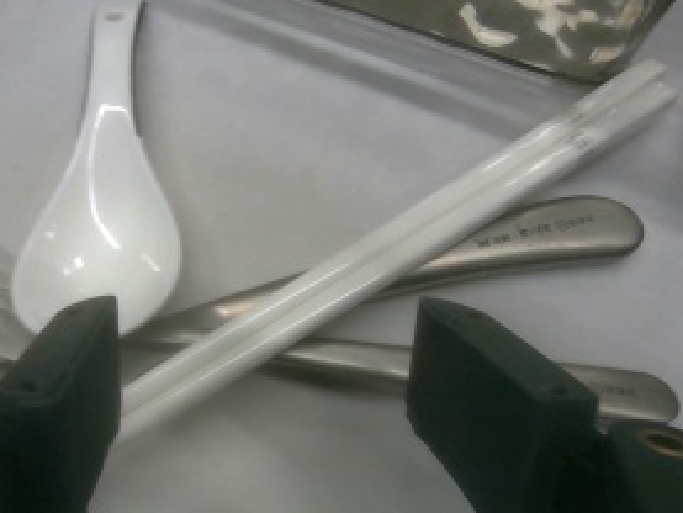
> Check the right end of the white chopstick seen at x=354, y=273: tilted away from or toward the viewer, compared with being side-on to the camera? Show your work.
Ends: right x=669, y=77; left x=112, y=423
Axis, left to right (right, down, forward): x=0.79, y=-0.49, z=0.37
Result: Away from the viewer.
